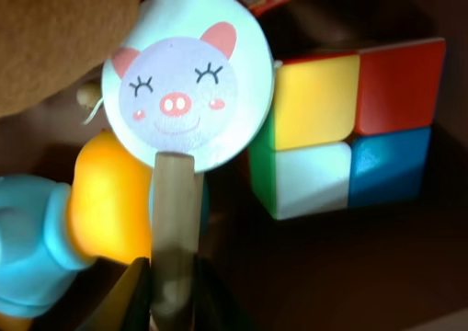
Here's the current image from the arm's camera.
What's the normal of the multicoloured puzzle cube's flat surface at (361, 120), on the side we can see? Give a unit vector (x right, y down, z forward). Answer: x=0.20, y=0.38, z=-0.90
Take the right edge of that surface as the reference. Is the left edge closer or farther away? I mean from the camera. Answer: closer
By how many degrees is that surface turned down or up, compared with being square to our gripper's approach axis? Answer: up by 4 degrees
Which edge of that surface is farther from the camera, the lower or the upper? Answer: the lower edge
